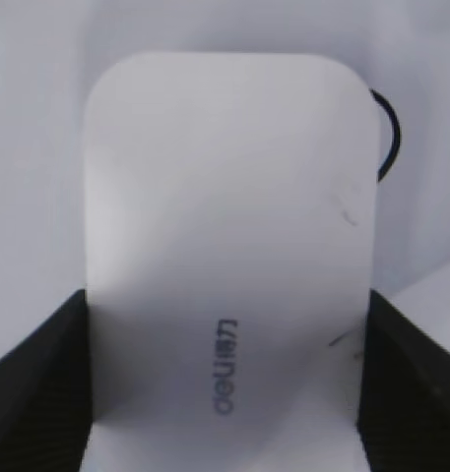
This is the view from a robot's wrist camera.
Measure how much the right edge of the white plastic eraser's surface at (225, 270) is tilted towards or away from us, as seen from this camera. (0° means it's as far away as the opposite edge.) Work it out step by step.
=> Normal (right, down, forward): [-0.01, 0.19, -0.98]
Result: 0 deg
